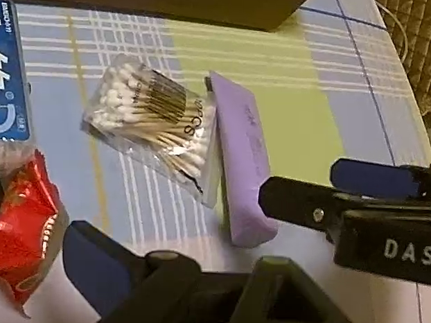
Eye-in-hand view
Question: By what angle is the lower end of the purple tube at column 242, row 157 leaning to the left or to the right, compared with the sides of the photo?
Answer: 7° right

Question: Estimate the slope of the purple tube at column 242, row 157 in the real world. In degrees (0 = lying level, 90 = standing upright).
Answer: 11°

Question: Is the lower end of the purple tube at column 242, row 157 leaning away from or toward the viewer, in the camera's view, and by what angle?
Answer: 35° toward

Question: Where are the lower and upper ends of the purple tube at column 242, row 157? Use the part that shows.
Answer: column 249, row 248 and column 228, row 68

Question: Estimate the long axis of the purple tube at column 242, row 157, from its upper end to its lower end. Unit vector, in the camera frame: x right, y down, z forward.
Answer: [0.09, 0.83, -0.55]

